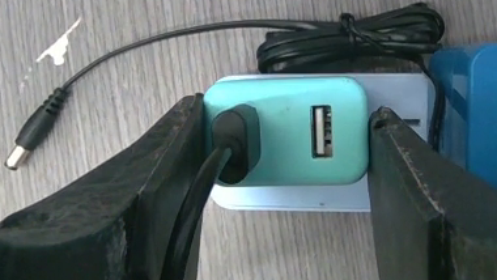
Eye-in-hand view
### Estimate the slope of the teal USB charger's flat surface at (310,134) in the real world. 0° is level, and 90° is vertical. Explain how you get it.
Normal (right, down, forward): (-0.14, 0.07, -0.99)
Up: (-0.17, 0.08, -0.98)
Result: 2 deg

